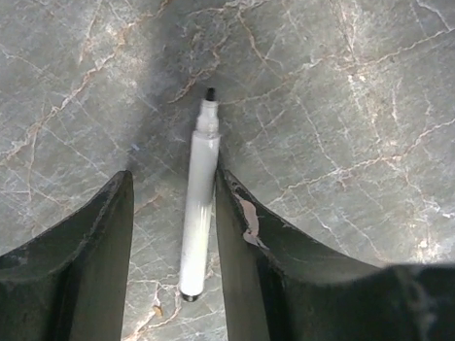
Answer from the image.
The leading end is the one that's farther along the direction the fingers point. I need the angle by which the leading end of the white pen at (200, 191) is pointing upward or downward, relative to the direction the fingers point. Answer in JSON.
{"direction": "up", "degrees": 63}
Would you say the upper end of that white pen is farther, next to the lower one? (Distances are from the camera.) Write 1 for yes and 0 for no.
0
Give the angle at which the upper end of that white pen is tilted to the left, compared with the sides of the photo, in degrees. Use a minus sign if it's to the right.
-6
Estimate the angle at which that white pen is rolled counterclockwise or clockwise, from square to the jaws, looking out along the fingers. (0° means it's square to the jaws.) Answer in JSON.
{"direction": "CW", "degrees": 4}
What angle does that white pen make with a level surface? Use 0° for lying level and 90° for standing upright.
0 degrees
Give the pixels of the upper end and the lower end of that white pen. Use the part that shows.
(211, 87) and (189, 301)
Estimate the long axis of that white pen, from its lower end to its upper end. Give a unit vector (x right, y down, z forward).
[0.11, -0.87, -0.48]
